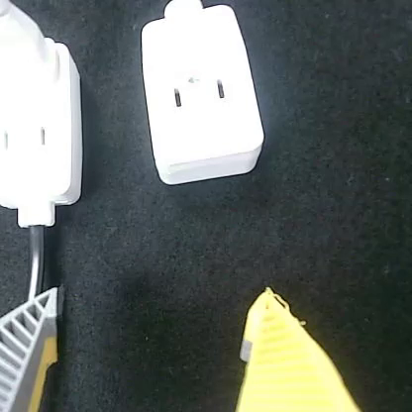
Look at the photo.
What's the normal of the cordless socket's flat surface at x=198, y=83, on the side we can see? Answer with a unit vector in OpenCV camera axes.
[0.04, -0.28, -0.96]
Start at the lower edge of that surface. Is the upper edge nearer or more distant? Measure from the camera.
more distant
